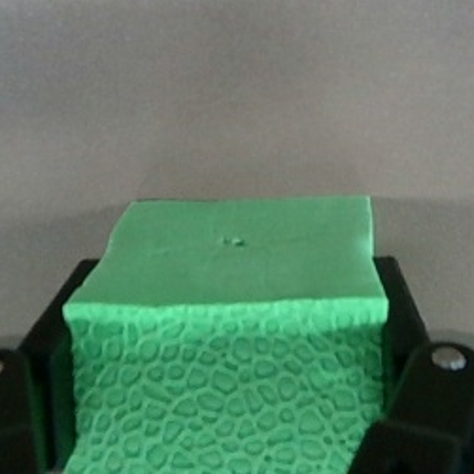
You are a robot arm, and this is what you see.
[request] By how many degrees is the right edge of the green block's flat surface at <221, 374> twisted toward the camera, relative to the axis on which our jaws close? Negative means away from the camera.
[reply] -1
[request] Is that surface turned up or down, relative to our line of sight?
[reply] Down
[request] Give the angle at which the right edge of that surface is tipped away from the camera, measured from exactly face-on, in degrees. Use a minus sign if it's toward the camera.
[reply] -4
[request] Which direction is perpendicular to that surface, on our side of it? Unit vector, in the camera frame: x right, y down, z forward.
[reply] (-0.05, 0.27, -0.96)
